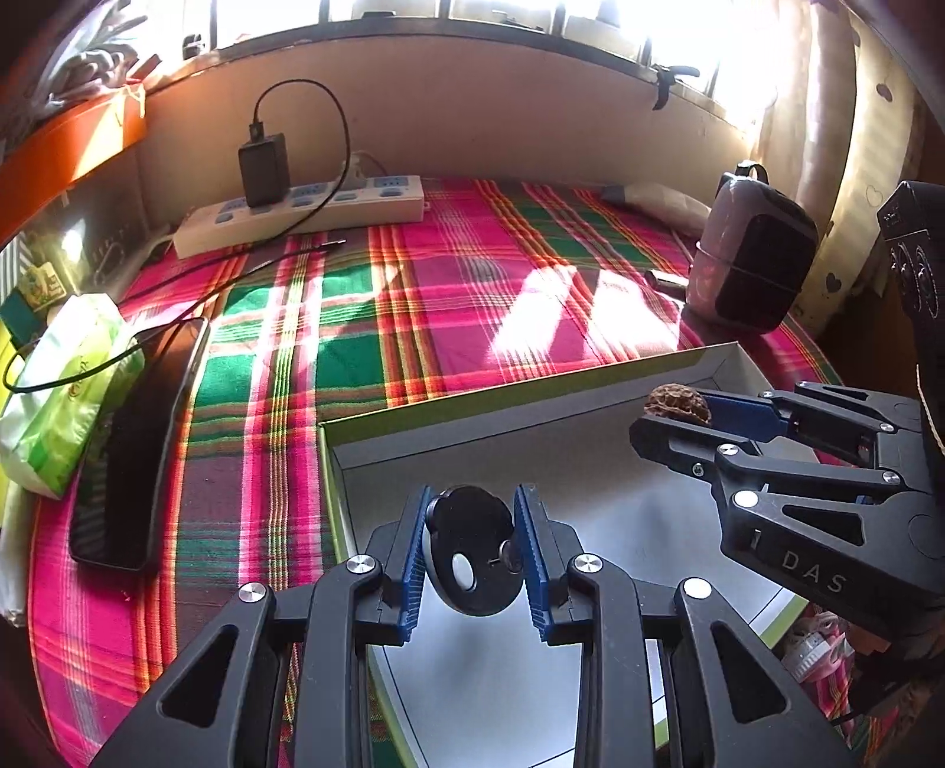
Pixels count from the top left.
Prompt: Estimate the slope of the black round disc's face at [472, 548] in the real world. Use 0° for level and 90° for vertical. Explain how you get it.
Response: Normal (right, down, forward): (0.61, -0.39, -0.69)
Up: (0.11, -0.65, -0.75)
Result: 33 degrees

